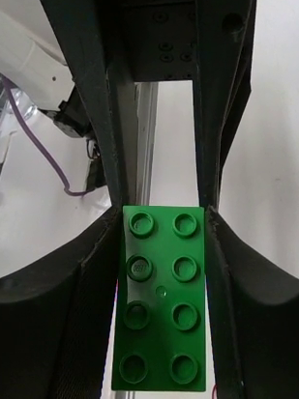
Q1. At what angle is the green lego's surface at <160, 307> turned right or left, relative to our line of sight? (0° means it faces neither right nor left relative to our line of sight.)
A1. 2 degrees left

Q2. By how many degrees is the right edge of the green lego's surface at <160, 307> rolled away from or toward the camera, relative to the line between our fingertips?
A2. 1 degree away

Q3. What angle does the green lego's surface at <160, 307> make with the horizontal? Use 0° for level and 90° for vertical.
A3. 40 degrees

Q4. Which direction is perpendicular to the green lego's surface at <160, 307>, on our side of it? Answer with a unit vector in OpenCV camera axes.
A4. (-0.06, -0.29, -0.95)

